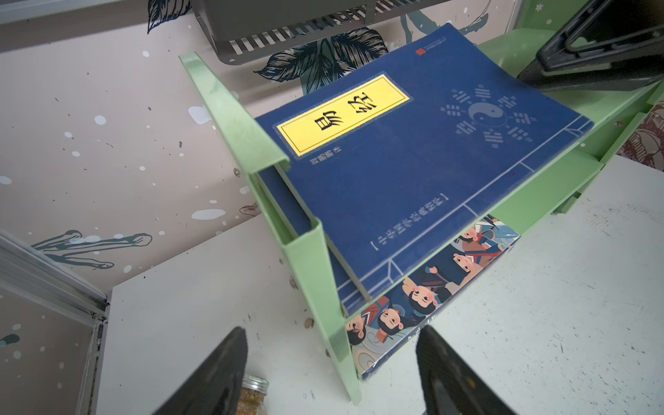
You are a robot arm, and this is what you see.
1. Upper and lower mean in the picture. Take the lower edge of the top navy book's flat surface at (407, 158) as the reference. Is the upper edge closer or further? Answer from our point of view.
Further
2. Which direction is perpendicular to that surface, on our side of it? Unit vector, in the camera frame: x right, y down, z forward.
(-0.05, -0.51, -0.86)
